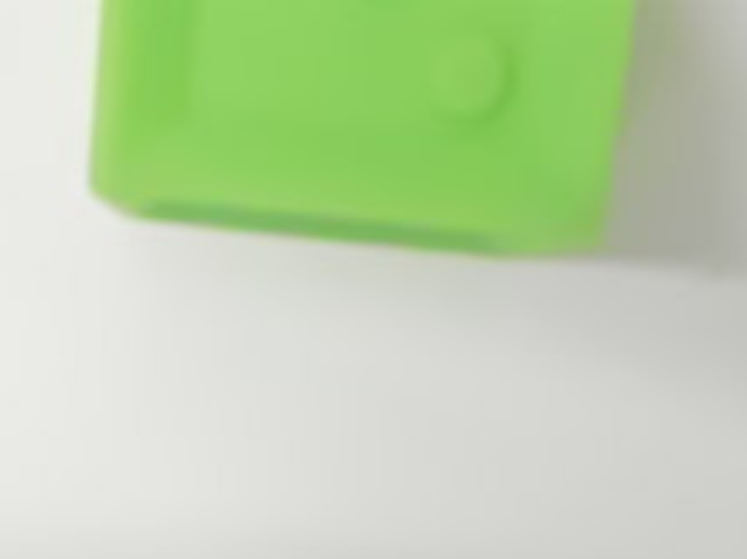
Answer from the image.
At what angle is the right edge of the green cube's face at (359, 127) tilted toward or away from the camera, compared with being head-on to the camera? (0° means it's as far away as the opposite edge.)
5 degrees away
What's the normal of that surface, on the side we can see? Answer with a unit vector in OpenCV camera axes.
(0.09, -0.05, -0.99)
